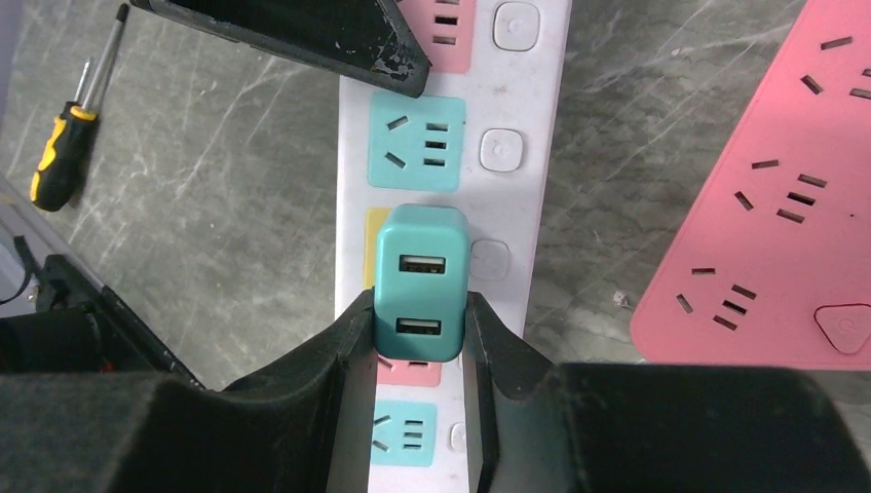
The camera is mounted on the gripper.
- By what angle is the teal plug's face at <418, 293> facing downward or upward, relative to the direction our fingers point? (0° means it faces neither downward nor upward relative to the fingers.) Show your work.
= Normal (right, down, forward): [-0.03, 0.17, -0.99]
Fingers: [0.02, -0.77, 0.64]
Result: Up by 41°.
